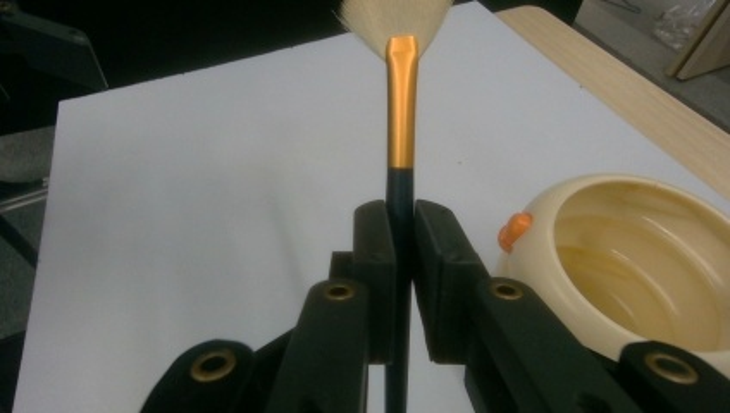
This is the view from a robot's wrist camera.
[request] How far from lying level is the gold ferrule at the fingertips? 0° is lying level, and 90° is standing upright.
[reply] 42 degrees
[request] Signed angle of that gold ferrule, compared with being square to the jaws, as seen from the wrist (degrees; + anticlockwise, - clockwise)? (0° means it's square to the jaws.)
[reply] 1
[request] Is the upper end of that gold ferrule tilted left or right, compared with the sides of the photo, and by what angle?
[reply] 0 degrees
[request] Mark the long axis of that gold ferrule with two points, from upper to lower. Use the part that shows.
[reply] column 401, row 36 and column 402, row 167
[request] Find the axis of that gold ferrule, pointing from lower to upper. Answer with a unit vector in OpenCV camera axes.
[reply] x=-0.02, y=-0.99, z=-0.11
